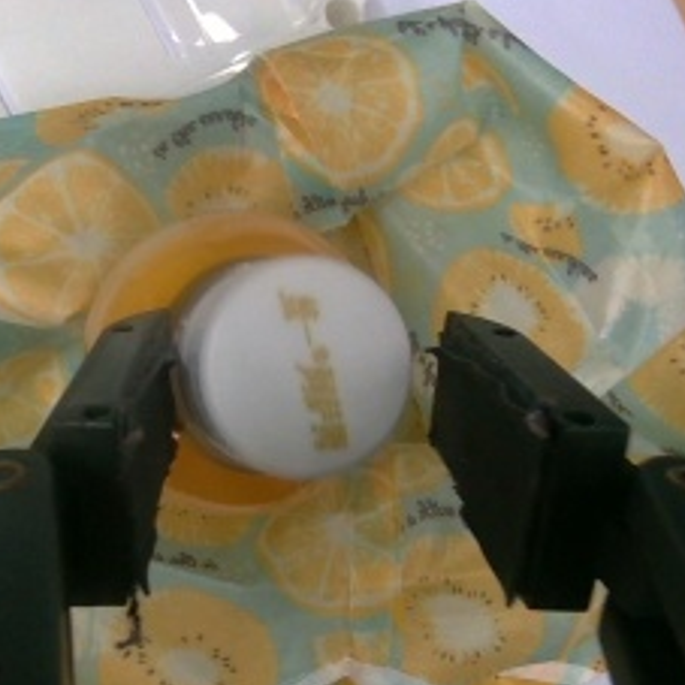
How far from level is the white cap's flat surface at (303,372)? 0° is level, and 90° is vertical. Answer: 4 degrees
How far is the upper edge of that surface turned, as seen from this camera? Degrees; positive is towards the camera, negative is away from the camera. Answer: -1
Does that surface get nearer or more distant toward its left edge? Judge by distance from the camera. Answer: Nearer
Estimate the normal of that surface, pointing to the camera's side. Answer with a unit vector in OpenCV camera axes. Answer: [0.31, -0.07, -0.95]
